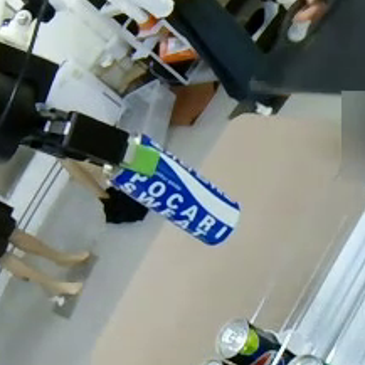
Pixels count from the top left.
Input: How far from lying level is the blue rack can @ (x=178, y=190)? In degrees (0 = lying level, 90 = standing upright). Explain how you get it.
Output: Ends: left (x=124, y=150); right (x=232, y=231)
Axis, right to left (right, down, forward): [-0.67, -0.51, -0.54]
Up: [-0.71, -0.54, -0.45]
Result: 84°
